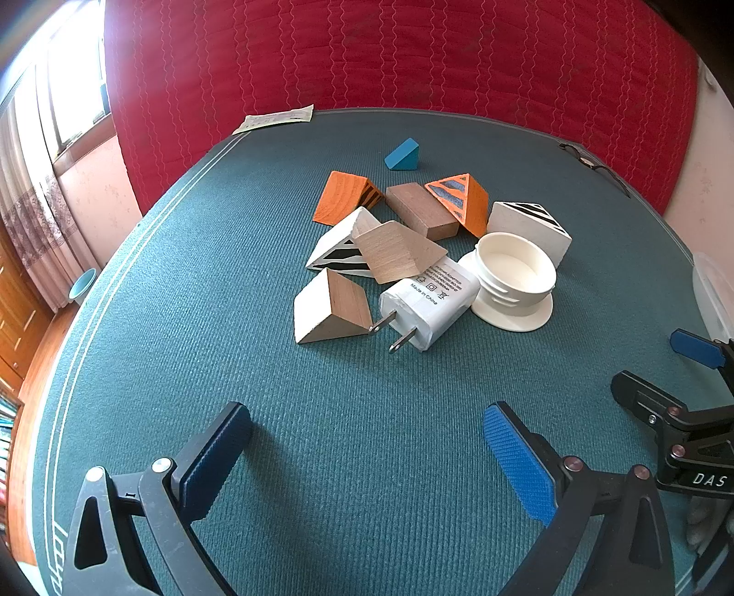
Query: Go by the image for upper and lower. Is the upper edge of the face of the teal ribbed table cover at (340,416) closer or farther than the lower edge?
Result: farther
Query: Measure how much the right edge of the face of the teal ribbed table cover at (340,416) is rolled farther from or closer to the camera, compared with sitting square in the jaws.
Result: 1 degree closer
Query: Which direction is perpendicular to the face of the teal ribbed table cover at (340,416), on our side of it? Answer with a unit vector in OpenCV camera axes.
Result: [-0.01, -0.65, -0.76]
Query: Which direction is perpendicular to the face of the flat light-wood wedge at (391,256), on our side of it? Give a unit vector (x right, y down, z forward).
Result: [-0.57, 0.36, -0.74]
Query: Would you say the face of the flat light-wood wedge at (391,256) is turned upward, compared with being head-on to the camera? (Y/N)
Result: N
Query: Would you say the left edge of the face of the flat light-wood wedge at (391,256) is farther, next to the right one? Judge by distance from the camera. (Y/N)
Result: Y
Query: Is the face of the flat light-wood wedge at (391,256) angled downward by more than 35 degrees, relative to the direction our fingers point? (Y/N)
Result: N
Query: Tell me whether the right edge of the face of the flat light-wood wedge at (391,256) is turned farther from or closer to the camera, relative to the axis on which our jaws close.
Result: closer
